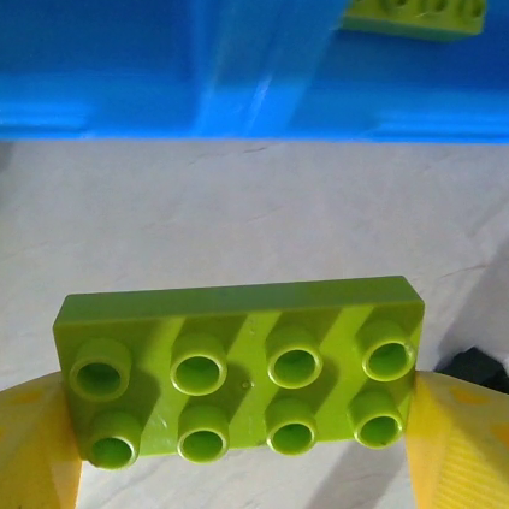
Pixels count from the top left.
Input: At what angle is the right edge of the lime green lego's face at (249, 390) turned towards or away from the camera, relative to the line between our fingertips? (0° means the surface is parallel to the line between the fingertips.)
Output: 5° away.
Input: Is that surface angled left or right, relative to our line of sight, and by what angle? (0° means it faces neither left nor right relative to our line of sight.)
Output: 7° right.
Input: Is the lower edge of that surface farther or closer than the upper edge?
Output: Farther.
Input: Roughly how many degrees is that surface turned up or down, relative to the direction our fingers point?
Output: 8° up.
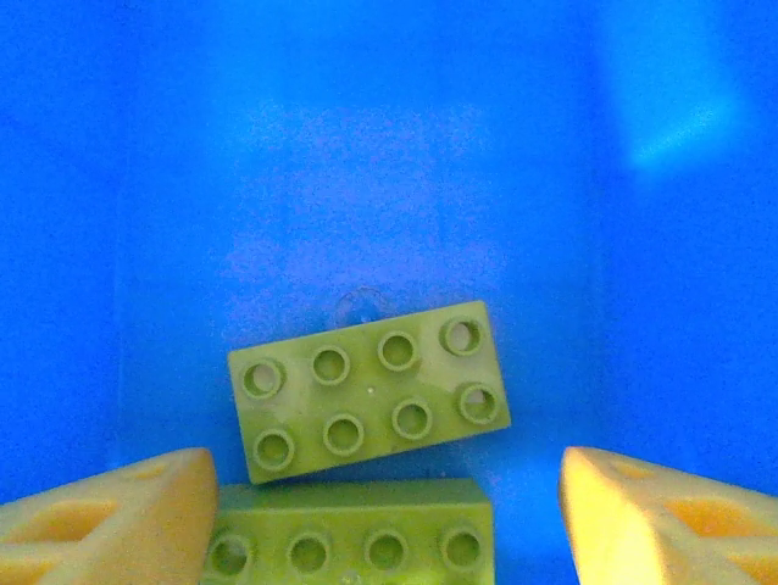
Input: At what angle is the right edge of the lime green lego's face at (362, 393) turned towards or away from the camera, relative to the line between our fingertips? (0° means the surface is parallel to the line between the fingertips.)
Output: 5° away.
